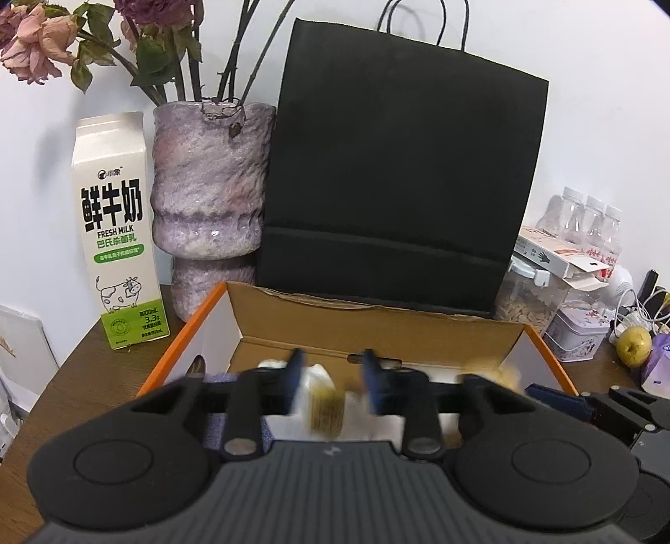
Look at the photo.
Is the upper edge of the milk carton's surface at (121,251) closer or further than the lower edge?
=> Closer
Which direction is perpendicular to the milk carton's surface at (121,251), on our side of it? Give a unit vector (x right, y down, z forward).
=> x=0.61, y=0.41, z=-0.68
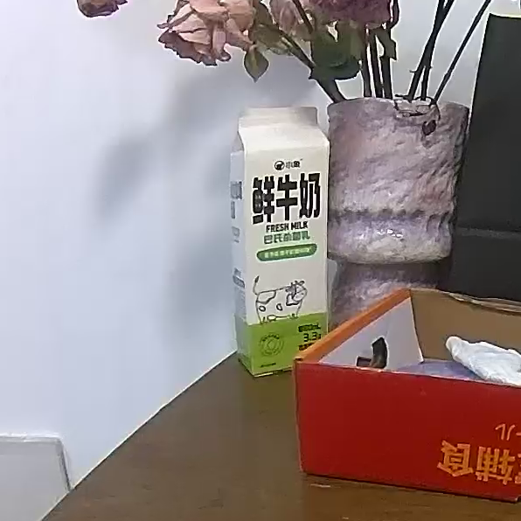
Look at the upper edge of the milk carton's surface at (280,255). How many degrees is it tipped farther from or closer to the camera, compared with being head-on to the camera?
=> 7 deg closer
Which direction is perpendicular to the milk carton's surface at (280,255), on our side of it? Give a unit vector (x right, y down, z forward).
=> x=0.20, y=0.12, z=-0.97
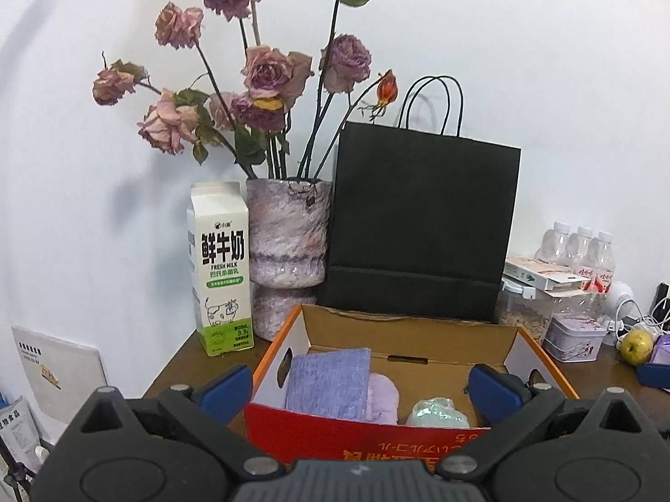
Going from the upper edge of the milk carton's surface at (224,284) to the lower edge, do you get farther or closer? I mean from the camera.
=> Farther
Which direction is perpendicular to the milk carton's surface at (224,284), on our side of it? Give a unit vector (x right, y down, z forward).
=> x=0.54, y=0.22, z=-0.81
